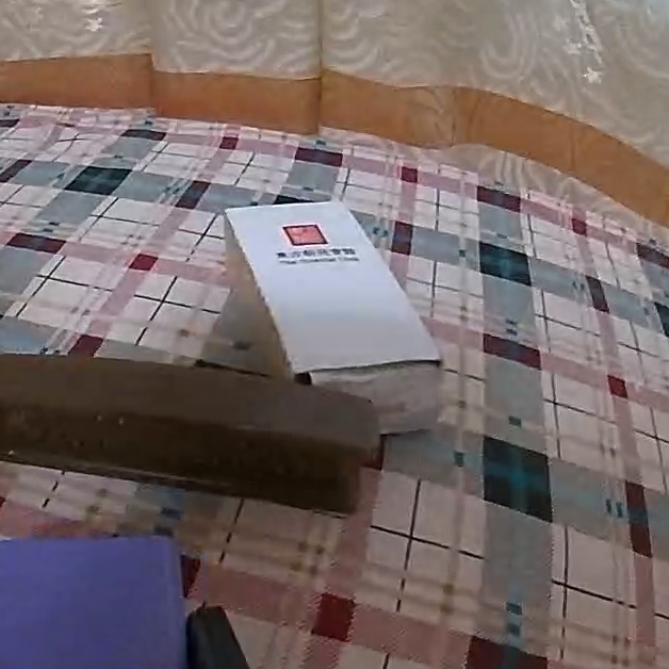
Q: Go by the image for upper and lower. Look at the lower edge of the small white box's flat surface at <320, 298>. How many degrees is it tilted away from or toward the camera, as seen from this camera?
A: Toward the camera by 53°
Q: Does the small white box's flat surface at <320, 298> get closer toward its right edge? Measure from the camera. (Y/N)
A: N
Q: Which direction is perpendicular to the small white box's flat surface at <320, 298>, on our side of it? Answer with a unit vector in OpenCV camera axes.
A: [0.16, -0.76, -0.63]
